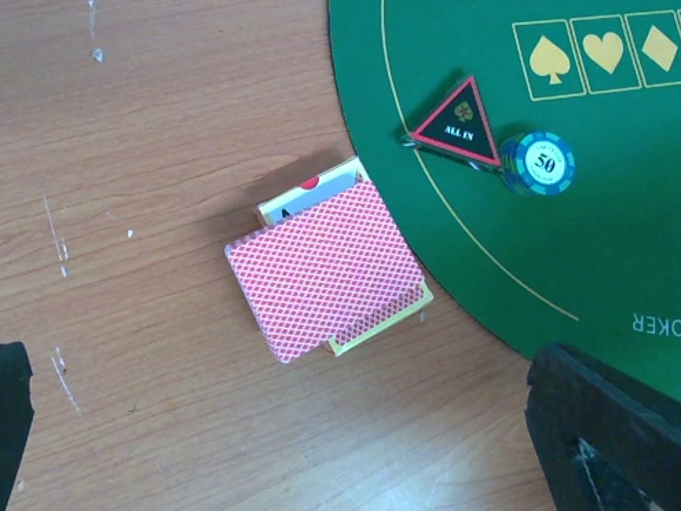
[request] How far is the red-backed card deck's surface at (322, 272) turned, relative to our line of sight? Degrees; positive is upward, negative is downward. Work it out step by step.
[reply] Normal (right, down, forward): (0.31, -0.04, -0.95)
Result: 1
